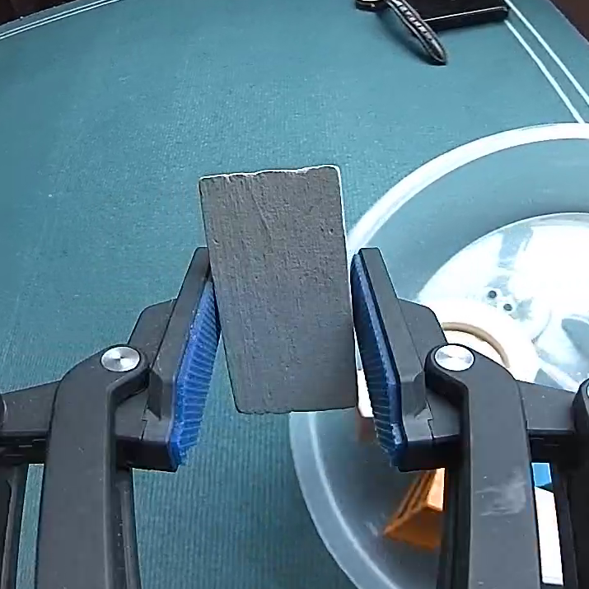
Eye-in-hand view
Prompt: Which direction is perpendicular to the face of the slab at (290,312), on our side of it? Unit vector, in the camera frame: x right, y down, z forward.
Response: (-0.04, 0.39, -0.92)

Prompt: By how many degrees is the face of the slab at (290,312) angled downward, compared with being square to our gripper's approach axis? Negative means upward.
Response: -10

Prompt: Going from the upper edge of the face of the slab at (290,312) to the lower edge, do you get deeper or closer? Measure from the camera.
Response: Deeper.

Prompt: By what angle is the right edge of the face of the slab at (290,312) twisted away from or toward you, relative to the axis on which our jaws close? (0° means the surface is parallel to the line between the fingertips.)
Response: 2° toward.

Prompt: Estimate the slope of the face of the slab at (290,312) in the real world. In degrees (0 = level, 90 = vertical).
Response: 53°.

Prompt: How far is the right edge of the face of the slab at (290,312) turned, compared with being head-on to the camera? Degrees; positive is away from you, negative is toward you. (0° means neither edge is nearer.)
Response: -3

